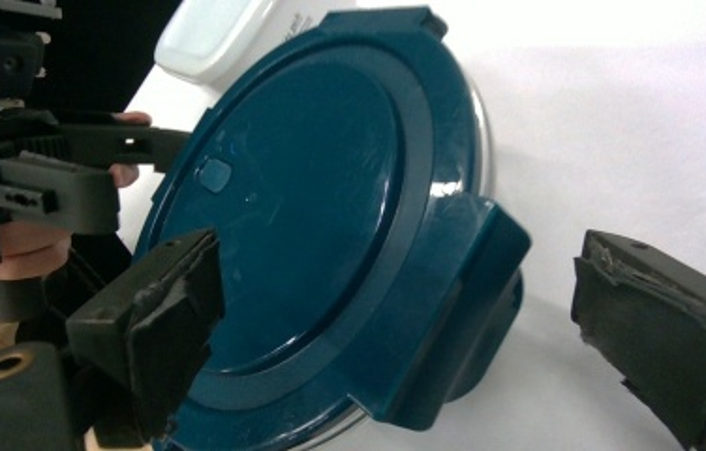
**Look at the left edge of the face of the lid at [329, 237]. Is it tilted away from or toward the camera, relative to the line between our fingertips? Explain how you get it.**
Normal (right, down, forward): (-0.60, -0.36, -0.71)
Line between the fingertips: (1.00, 0.01, -0.01)
Result: away

